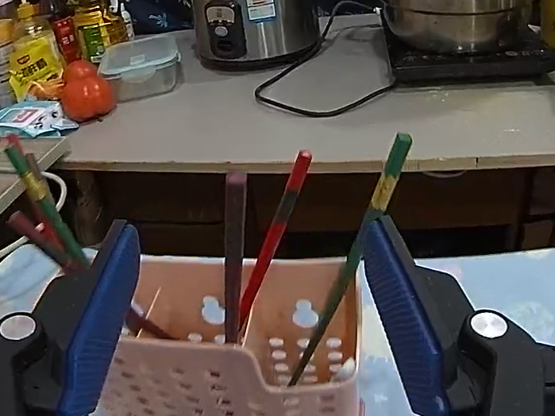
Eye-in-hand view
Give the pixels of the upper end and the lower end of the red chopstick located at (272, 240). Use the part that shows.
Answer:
(307, 151) and (235, 328)
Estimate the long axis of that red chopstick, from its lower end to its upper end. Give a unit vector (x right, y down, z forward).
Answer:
(0.34, -0.87, -0.35)
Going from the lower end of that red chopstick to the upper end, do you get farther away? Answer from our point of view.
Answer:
no
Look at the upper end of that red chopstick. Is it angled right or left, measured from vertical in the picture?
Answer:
right
